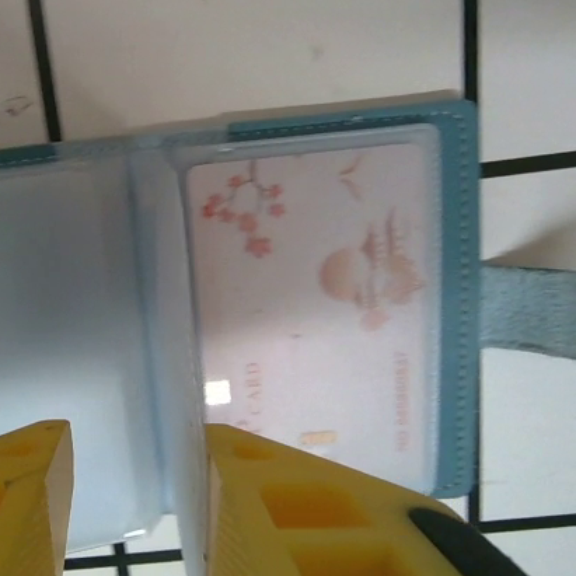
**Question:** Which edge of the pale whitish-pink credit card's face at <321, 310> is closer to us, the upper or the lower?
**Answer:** Upper.

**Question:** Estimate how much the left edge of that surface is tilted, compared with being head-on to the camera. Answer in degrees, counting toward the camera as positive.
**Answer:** 21

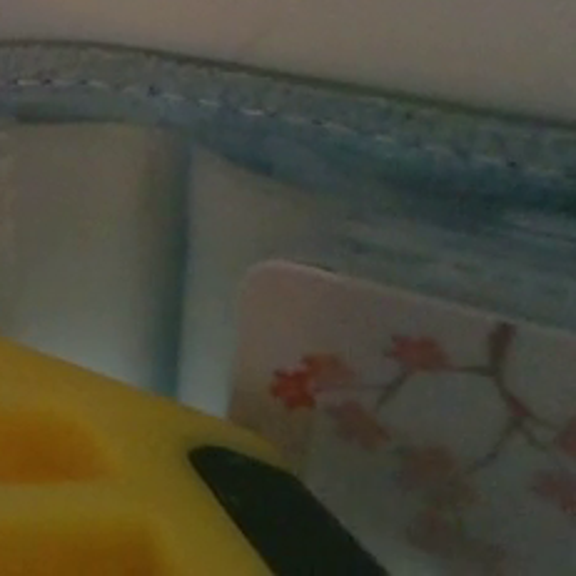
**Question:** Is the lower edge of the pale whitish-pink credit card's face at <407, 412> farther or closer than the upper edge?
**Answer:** Farther.

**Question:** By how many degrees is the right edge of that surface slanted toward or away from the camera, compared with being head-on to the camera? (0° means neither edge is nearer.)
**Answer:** 4° toward.

